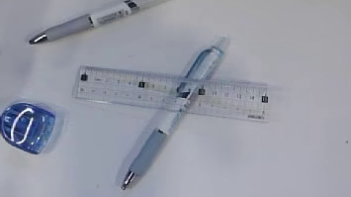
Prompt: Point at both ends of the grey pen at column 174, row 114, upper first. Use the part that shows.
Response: column 224, row 36 and column 125, row 190

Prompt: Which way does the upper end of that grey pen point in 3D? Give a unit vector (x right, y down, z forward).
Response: [0.53, -0.83, 0.16]

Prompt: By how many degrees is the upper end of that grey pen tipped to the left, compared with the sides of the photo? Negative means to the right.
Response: -33

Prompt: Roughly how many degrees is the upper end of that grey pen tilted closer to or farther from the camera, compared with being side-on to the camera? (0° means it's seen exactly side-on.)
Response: farther from the camera by 8°

